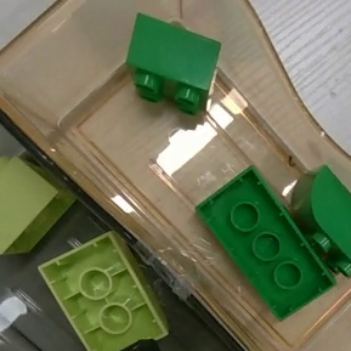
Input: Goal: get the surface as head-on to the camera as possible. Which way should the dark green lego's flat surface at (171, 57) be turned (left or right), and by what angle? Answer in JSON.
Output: {"turn": "right", "degrees": 3}
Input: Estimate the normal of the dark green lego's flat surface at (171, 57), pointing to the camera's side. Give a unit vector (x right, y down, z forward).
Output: [-0.06, -0.05, -1.00]
